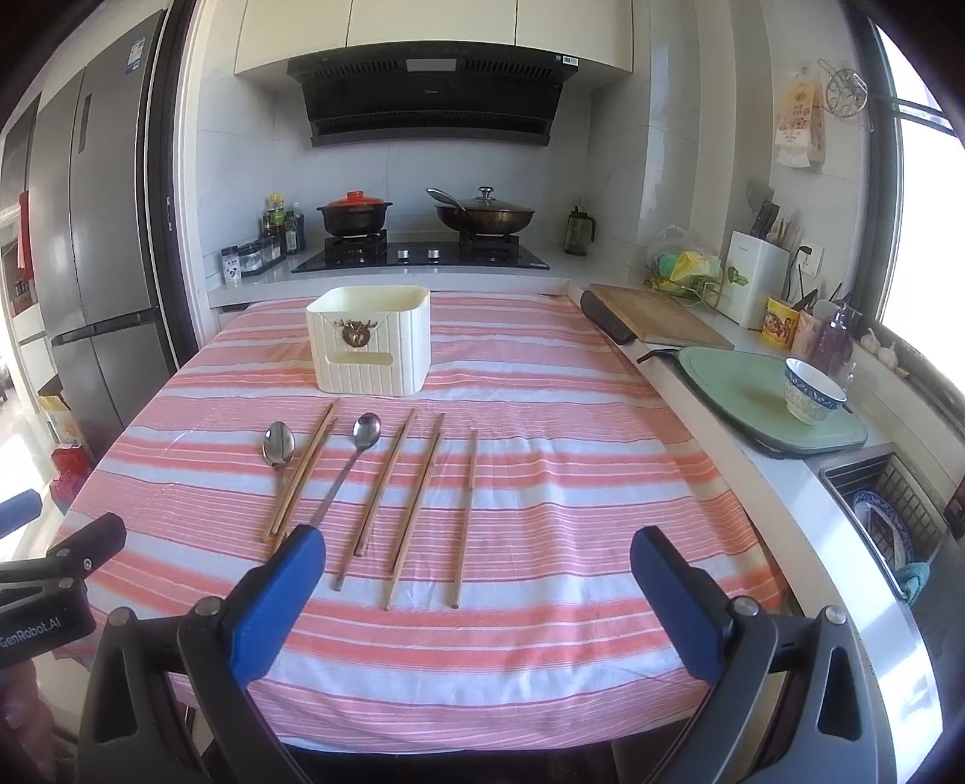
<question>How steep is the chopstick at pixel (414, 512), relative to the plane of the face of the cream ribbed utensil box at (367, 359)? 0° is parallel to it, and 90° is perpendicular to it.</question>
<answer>87 degrees</answer>
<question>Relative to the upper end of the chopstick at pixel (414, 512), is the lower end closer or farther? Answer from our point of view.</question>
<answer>Closer</answer>
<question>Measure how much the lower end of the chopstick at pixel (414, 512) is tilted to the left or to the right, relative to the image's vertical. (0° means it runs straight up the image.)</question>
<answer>16 degrees left</answer>
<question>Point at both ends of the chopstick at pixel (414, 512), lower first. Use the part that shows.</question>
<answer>(386, 609) and (443, 414)</answer>
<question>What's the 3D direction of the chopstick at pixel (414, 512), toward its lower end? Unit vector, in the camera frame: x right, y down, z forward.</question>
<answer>[-0.09, 0.50, -0.86]</answer>
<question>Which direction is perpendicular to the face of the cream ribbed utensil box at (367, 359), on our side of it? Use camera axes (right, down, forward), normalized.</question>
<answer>[-0.04, 0.52, -0.86]</answer>
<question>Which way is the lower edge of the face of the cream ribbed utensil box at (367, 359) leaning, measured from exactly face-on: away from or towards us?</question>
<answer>Away</answer>
